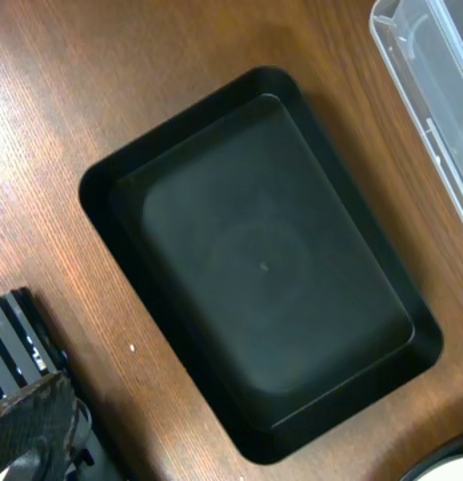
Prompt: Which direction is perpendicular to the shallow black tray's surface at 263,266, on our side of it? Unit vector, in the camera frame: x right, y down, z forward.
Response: [-0.07, 0.05, -1.00]

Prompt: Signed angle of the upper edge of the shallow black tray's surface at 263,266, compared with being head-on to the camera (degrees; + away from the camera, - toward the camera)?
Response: -6

